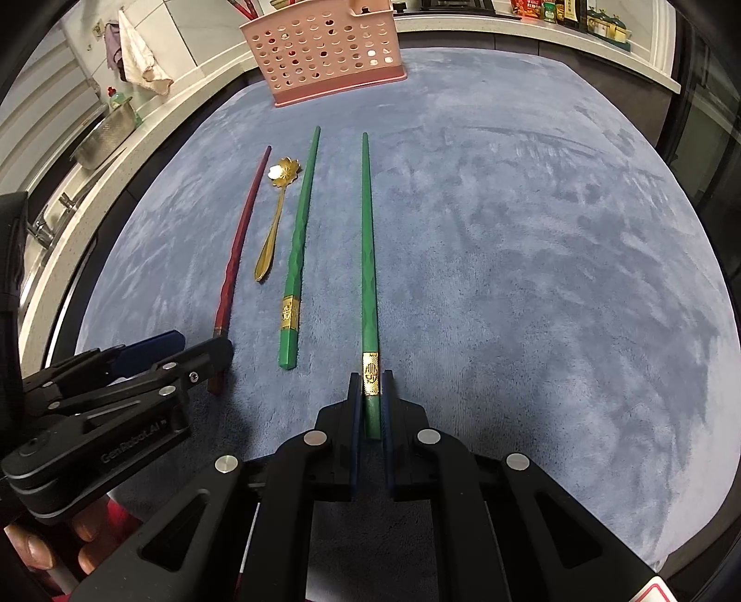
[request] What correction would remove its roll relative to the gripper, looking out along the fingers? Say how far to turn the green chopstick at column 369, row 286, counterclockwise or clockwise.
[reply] turn it clockwise by 2 deg
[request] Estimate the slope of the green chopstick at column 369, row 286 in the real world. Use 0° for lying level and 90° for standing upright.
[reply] 1 deg
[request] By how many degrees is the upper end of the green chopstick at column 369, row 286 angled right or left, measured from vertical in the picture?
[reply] left by 1 deg
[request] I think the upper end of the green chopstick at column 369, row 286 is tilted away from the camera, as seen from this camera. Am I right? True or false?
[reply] true
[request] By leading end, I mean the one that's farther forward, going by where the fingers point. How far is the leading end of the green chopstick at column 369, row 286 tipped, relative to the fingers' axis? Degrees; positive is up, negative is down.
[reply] 48
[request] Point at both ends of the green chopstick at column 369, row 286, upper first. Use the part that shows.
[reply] column 365, row 132 and column 373, row 440
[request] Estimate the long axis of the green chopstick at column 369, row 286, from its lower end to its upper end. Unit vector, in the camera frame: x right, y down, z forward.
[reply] x=-0.02, y=-0.87, z=0.49
